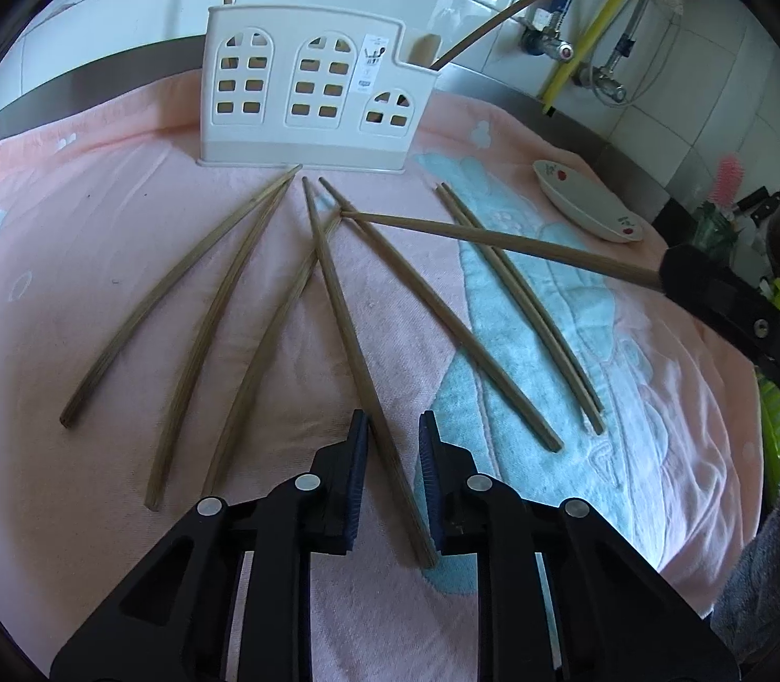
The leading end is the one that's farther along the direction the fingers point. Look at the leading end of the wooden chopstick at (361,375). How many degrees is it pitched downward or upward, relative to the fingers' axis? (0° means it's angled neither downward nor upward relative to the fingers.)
upward by 45 degrees
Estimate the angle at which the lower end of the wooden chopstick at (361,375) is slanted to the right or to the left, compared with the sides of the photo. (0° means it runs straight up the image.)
to the right by 18 degrees
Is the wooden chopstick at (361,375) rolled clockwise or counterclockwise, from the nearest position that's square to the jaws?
counterclockwise
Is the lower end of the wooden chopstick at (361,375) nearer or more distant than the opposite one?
nearer
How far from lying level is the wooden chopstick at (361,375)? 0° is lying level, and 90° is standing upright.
1 degree
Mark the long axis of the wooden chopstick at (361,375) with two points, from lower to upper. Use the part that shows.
(432,567) and (302,178)
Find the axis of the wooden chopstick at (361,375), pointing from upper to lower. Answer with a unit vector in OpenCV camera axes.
[0.32, 0.82, -0.47]
